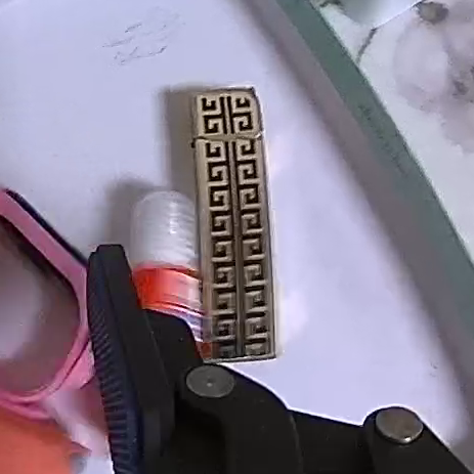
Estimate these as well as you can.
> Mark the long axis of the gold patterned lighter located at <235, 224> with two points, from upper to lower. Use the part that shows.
<227, 87> and <237, 360>
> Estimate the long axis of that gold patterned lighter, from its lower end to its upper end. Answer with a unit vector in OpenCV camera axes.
(-0.05, -0.98, 0.19)
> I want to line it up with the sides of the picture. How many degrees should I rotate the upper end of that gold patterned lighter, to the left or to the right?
Turn it to the right by 2 degrees.
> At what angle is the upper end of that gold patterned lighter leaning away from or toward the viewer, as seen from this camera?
Away from the viewer by 13 degrees.
